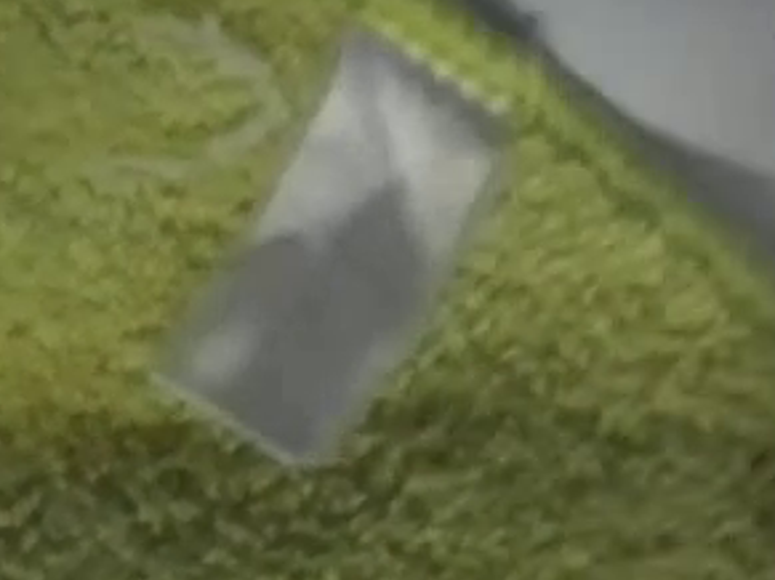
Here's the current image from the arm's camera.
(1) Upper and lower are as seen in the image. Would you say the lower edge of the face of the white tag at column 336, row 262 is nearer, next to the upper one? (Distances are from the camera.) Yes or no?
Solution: no
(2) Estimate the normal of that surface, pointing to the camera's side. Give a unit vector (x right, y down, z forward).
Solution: x=0.13, y=0.43, z=-0.89
